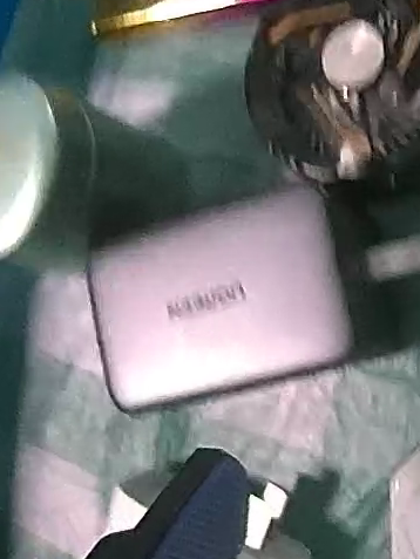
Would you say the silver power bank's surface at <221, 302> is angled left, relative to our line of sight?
yes
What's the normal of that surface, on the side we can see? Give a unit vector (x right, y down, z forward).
x=-0.48, y=-0.05, z=-0.88
